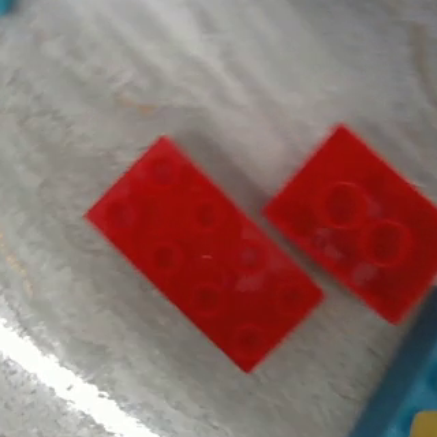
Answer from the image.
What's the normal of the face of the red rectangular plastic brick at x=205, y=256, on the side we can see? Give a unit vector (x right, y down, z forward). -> [0.02, 0.03, -1.00]
